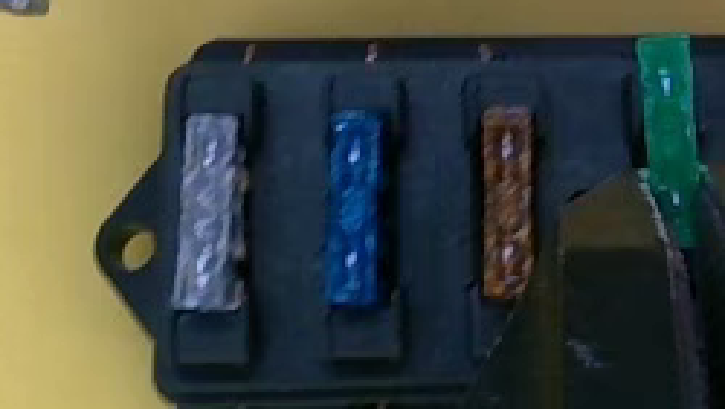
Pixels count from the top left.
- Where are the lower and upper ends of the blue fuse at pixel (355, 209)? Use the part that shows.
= (352, 308) and (358, 111)
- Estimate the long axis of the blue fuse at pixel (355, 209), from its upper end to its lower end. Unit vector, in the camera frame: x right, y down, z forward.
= x=-0.02, y=0.97, z=-0.23
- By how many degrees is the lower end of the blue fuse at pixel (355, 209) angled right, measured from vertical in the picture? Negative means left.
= -2
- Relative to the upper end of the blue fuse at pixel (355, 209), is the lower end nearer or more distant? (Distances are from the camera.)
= Nearer.
